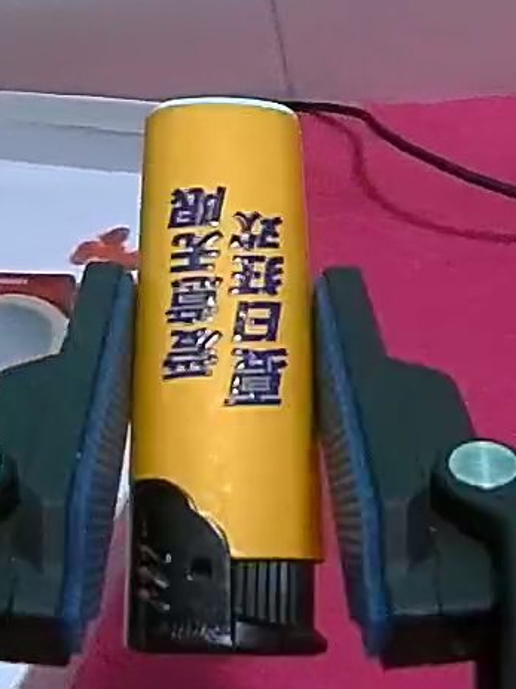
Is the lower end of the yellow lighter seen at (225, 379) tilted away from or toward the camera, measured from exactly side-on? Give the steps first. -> Ends: lower (226, 655); upper (224, 98)
Axis, upper to lower (right, down, forward): x=0.02, y=0.94, z=-0.34
Result: toward
